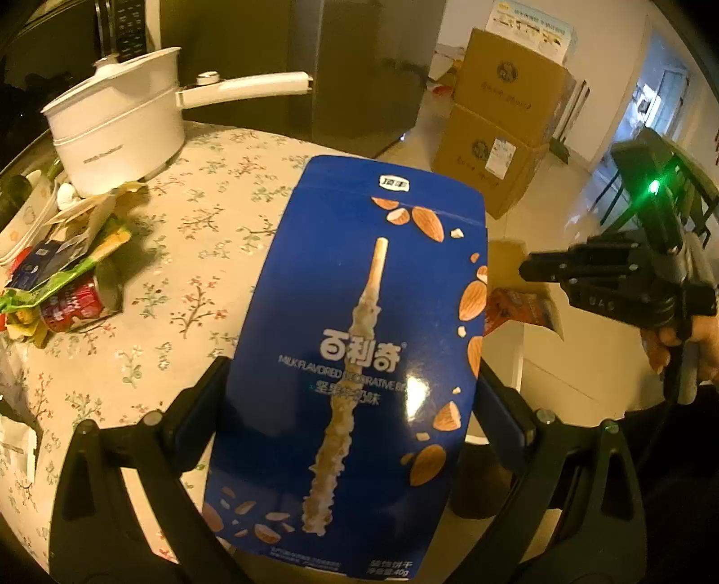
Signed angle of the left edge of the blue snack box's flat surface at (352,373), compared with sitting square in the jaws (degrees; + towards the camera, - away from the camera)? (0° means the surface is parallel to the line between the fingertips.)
-1

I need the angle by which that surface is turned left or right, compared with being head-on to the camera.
1° right

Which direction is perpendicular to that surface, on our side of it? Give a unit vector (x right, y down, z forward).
(0.04, -0.34, -0.94)

